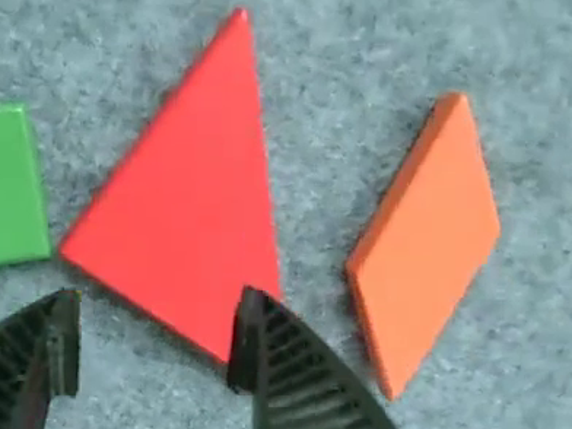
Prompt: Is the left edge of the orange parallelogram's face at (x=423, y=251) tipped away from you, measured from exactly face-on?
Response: no

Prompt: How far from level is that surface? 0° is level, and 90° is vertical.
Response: 1°

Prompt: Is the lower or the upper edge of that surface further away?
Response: lower

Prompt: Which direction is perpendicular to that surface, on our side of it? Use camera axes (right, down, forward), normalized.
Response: (0.35, 0.20, -0.92)

